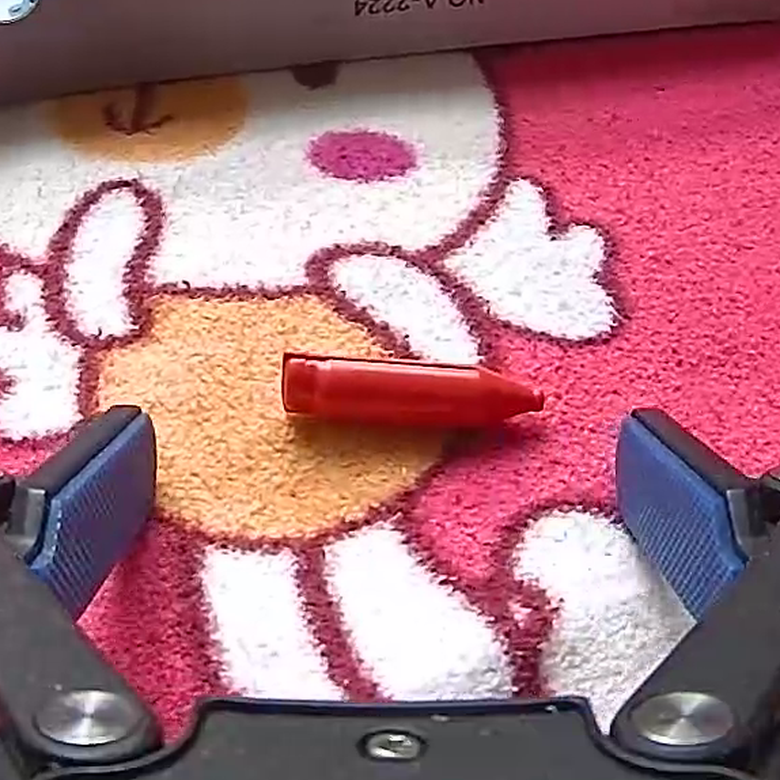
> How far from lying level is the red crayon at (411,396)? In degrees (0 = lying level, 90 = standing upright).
4°.
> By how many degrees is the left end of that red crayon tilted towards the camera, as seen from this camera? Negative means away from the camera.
4
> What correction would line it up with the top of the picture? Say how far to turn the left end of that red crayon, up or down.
Turn it down by 3°.
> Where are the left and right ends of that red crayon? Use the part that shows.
(278,387) and (545,402)
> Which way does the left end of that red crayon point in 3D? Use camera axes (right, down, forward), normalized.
[-1.00, -0.06, -0.05]
